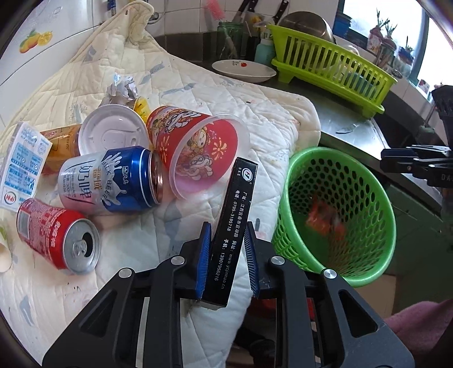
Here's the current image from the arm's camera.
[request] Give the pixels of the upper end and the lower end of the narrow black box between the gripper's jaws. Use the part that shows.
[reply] 246,158 and 212,305
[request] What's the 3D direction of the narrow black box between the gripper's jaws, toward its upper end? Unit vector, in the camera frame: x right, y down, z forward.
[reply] (0.22, -0.85, 0.48)
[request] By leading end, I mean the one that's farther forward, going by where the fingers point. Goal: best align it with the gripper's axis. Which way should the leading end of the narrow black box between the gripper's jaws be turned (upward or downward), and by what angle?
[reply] turn it 45° down
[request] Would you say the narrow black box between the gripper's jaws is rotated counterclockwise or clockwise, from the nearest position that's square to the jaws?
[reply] CW
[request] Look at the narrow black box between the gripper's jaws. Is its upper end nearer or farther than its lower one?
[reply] farther
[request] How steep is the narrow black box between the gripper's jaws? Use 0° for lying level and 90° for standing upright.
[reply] 7°
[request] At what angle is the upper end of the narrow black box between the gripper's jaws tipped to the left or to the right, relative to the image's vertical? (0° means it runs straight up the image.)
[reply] 13° right
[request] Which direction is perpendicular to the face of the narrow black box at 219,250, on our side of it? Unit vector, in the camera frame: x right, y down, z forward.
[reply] (0.16, -0.46, -0.87)
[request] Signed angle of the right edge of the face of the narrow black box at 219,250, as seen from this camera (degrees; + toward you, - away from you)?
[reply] -7
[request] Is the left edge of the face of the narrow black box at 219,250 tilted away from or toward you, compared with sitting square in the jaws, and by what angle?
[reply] 9° toward
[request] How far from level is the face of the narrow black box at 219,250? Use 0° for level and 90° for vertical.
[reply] 8°
